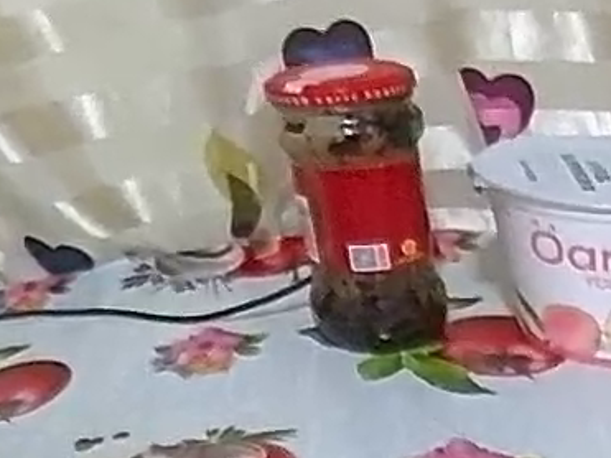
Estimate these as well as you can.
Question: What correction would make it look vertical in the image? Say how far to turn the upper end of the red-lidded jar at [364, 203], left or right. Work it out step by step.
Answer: Ends: upper [335, 61]; lower [388, 348]
Result: Turn it 10° right

